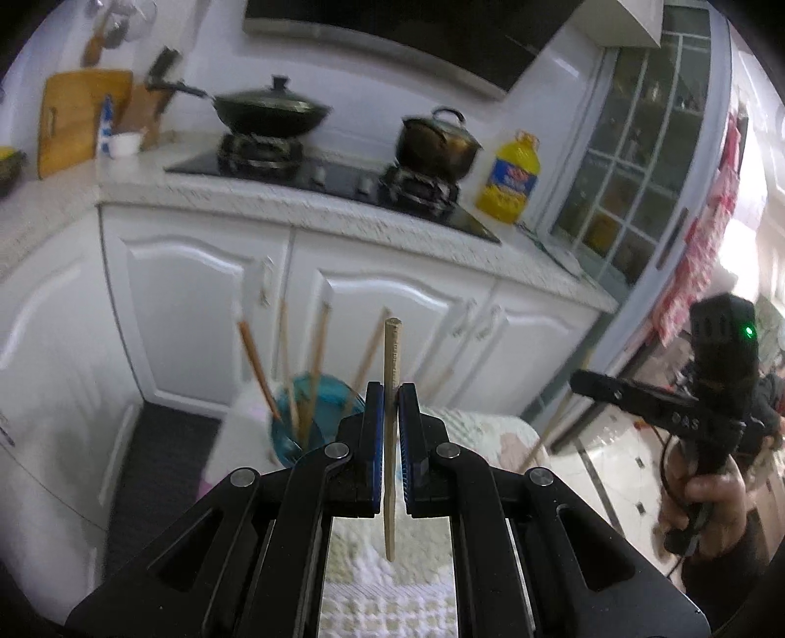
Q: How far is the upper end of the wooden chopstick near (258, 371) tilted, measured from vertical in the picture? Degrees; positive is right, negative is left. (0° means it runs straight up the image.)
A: -21
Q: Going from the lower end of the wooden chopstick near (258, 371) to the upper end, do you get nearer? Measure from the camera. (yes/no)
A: yes
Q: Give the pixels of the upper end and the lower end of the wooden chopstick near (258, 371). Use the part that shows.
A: (241, 320) and (279, 421)
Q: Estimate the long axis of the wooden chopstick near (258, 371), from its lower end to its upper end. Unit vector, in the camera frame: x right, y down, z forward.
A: [-0.12, -0.91, -0.40]
